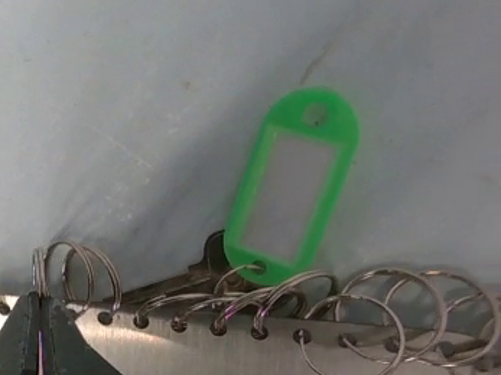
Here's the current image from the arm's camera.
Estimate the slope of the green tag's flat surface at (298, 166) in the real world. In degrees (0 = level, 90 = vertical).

0°

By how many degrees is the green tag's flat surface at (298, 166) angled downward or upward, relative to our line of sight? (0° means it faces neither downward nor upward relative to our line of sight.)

6° down

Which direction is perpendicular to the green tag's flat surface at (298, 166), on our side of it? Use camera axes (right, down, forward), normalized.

[0.00, 0.14, -0.99]

